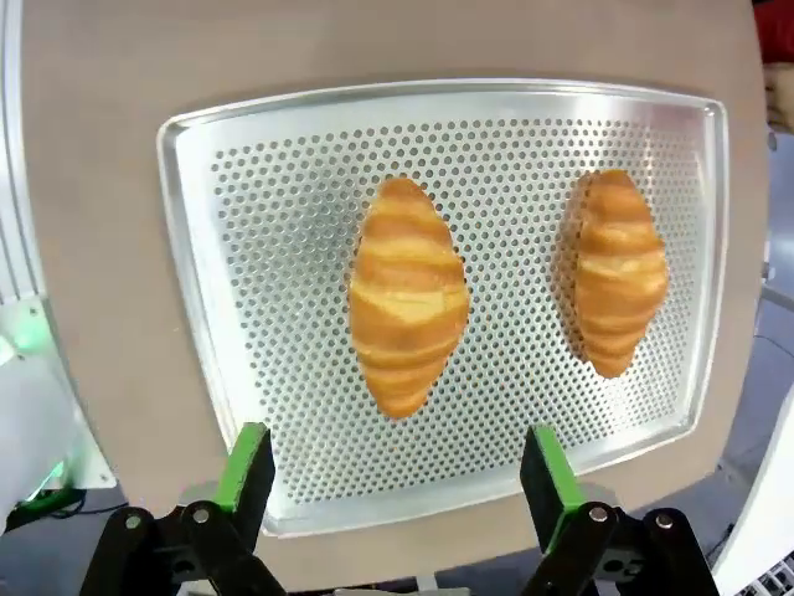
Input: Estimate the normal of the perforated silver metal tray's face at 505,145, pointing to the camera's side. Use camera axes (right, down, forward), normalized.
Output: [0.16, 0.29, -0.95]
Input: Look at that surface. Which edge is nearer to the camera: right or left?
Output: The left edge.
